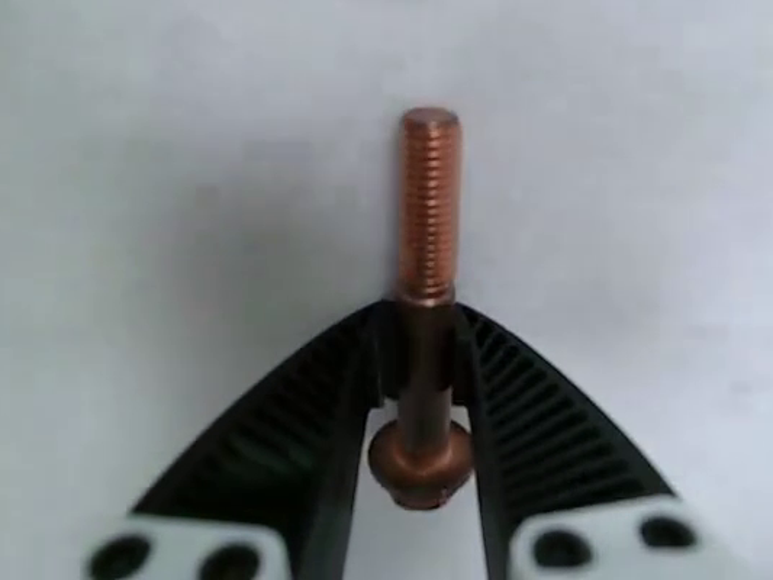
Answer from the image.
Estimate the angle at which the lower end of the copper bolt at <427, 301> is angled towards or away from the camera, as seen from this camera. 32 degrees away
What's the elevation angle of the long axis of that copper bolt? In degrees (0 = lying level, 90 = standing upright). 7 degrees
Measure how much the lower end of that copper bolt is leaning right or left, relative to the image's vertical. 2 degrees left
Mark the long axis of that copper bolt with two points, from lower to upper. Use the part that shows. <420, 508> and <433, 108>
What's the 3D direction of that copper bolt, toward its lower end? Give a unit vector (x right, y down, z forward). x=0.00, y=0.88, z=0.47
